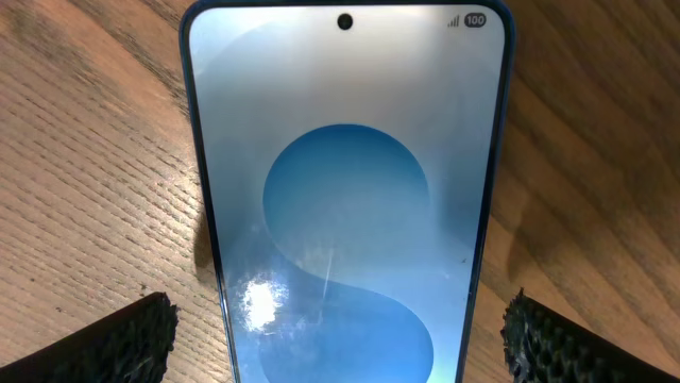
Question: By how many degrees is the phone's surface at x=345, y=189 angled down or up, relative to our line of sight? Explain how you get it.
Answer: Normal (right, down, forward): (0.00, 0.34, -0.94)
Result: 20 degrees down

